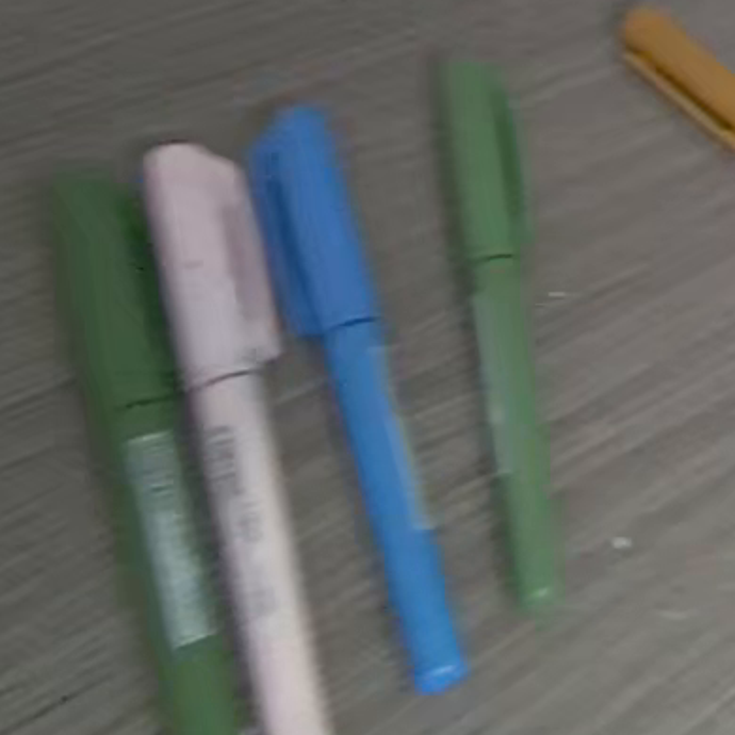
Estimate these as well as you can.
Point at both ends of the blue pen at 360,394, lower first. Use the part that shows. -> 449,686 and 275,111
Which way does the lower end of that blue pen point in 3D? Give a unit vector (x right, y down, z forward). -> [0.32, 0.89, -0.33]
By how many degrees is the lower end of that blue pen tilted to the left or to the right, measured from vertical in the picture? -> 17° to the right
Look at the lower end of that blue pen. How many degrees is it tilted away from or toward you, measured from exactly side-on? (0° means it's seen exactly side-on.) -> 19° toward me
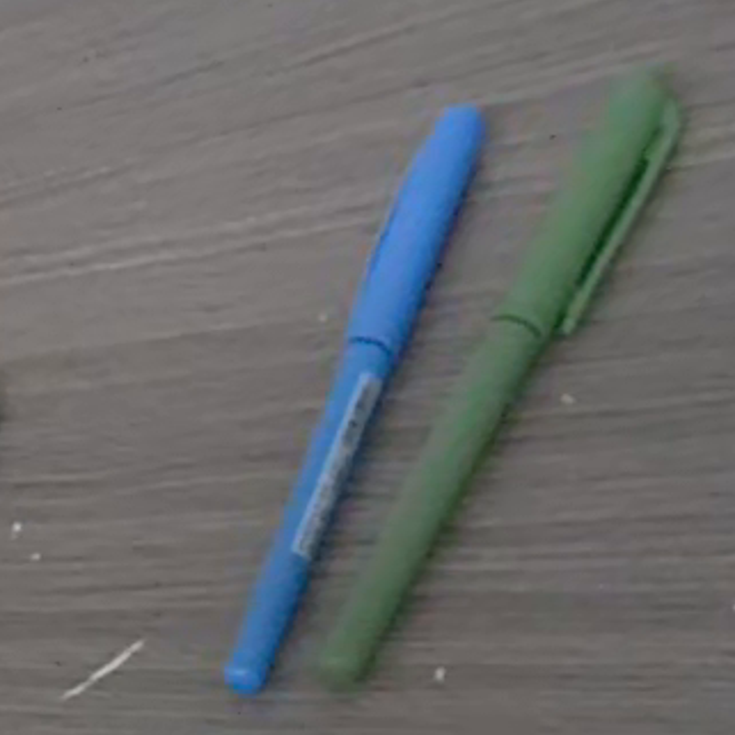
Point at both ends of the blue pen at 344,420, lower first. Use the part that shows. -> 241,692 and 464,103
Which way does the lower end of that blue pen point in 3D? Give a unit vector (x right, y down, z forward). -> [-0.29, 0.80, -0.52]
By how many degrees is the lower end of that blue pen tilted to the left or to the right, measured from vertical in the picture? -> 21° to the left
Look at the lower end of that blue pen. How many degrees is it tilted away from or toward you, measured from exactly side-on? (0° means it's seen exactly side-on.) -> 31° toward me
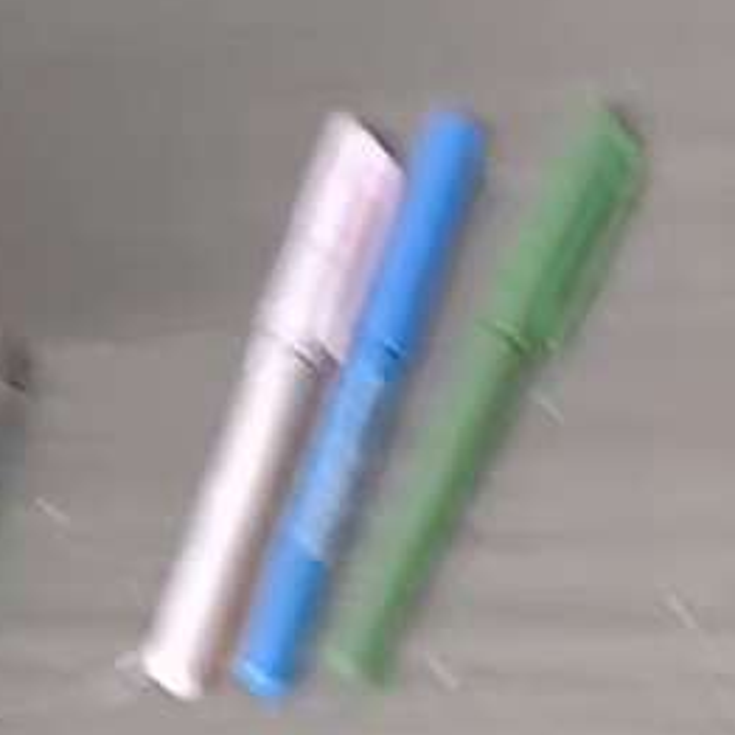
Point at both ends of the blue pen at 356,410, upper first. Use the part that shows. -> 465,113 and 251,693
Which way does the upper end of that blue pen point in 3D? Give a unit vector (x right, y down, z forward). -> [0.36, -0.84, 0.41]
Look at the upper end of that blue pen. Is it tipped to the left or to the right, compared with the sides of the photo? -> to the right
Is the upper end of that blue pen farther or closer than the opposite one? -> farther
